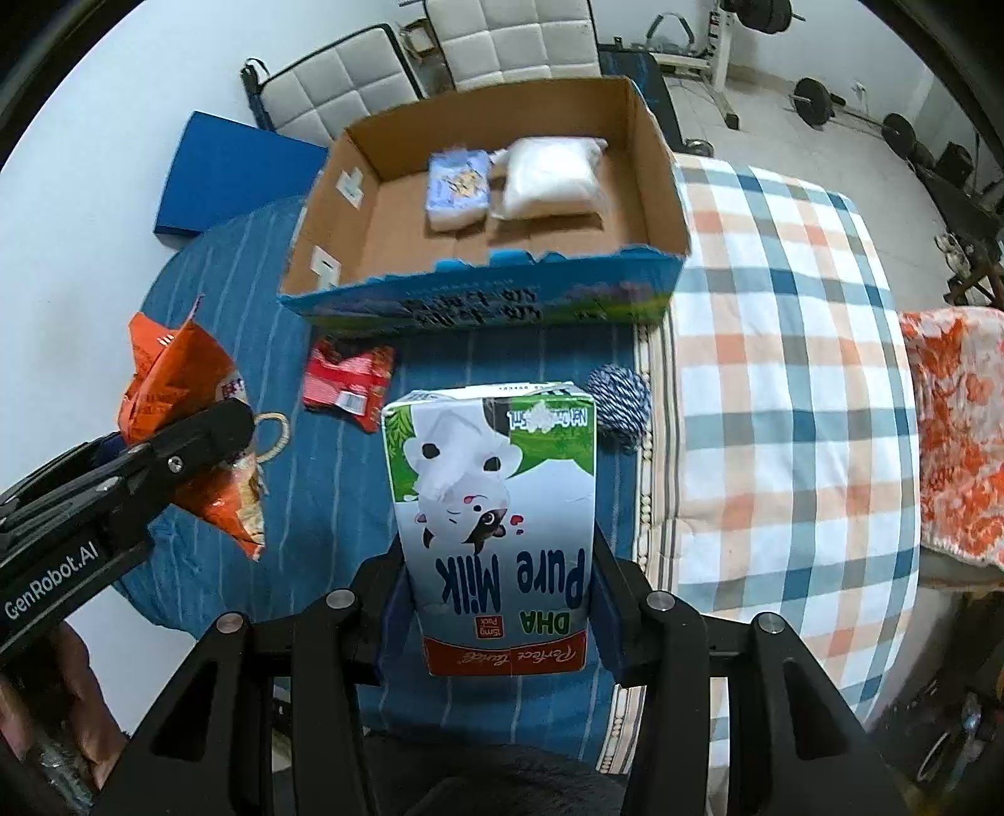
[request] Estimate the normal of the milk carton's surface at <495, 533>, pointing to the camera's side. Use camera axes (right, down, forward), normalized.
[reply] [-0.05, 0.16, -0.99]
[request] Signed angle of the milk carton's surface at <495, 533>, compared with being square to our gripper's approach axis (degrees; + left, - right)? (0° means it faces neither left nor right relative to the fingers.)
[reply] 3
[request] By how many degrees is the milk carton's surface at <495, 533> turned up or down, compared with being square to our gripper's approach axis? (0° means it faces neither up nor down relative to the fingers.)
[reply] Up by 3 degrees.
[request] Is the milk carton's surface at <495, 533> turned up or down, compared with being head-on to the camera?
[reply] Down.
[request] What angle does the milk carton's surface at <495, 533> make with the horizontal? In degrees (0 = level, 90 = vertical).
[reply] 24 degrees.
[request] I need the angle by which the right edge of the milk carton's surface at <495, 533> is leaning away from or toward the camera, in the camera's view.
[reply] Toward by 4 degrees.
